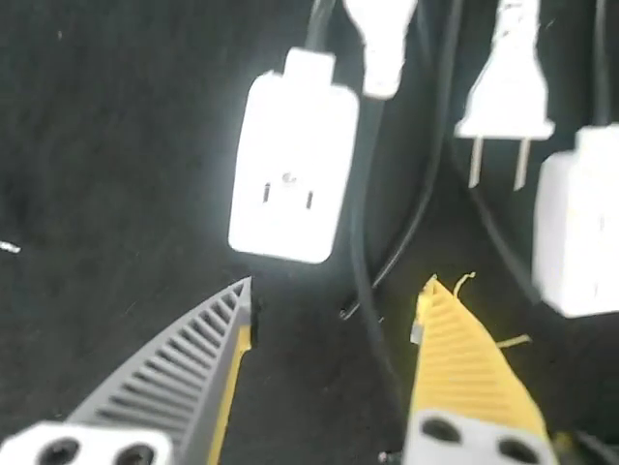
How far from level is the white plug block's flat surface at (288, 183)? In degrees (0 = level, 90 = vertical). 1 degree
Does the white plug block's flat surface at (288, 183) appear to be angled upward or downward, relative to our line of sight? down
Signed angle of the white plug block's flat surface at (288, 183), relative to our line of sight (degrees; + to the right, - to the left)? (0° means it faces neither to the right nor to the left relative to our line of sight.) 0
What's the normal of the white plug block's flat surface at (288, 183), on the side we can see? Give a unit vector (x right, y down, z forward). x=0.05, y=0.42, z=-0.91
